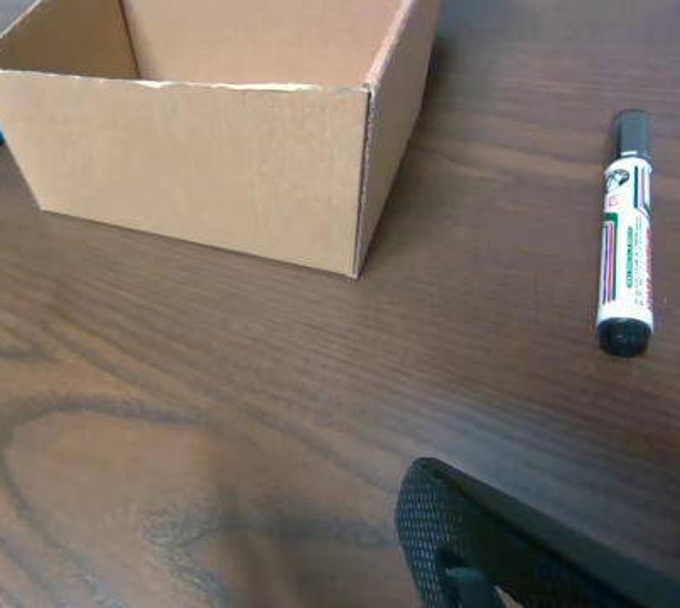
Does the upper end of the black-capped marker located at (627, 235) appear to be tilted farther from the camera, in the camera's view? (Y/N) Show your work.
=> Ends: upper (632, 109); lower (622, 355)
Axis, lower to upper (right, down, forward): x=0.27, y=-0.74, z=0.61
Result: Y
